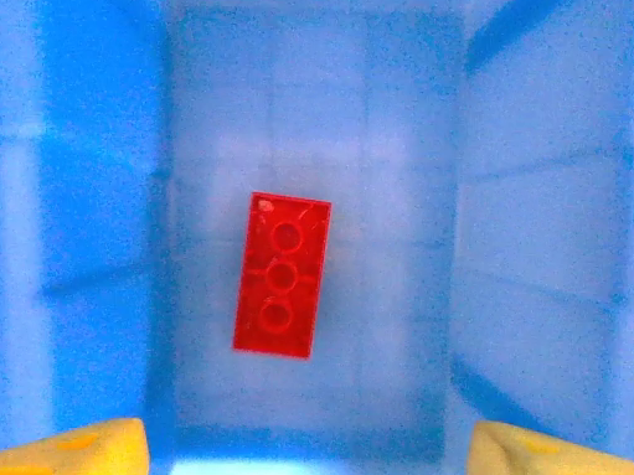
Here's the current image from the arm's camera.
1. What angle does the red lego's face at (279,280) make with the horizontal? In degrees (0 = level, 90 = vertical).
1°
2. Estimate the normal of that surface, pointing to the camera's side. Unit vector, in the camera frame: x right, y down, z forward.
[0.06, 0.02, -1.00]
